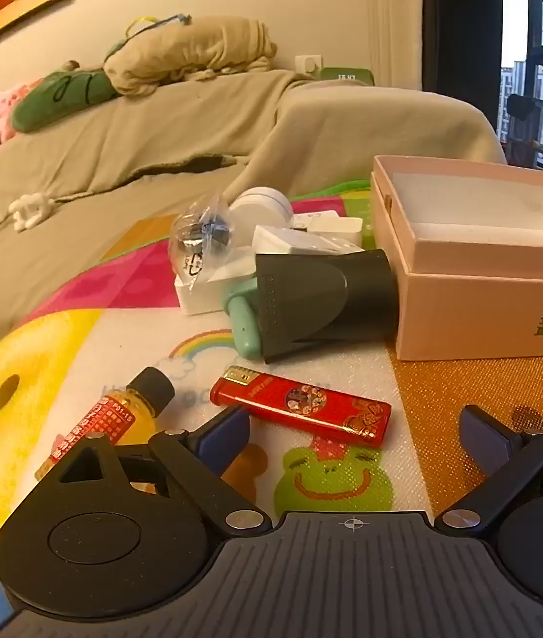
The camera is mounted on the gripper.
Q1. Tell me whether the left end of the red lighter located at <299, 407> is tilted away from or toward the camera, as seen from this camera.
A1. away

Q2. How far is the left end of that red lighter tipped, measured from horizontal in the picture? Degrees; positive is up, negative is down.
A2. 19

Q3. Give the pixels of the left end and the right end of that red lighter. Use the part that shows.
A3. <214, 376> and <385, 434>

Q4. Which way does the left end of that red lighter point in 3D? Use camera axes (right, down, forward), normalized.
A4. x=-0.86, y=-0.23, z=0.45

